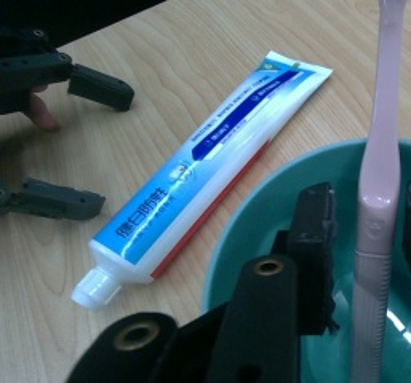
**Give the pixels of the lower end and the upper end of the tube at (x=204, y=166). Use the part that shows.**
(x=82, y=305) and (x=308, y=48)

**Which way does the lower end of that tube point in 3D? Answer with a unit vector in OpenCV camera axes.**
[-0.59, 0.75, -0.30]

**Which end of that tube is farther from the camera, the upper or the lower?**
the upper end

